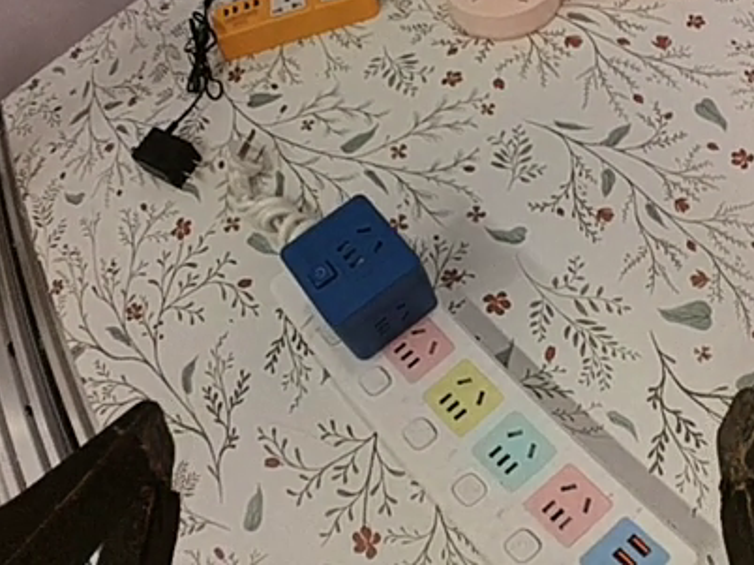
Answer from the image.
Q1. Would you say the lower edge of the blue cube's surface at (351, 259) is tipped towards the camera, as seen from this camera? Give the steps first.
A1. Normal (right, down, forward): (-0.23, -0.40, -0.89)
Result: Yes

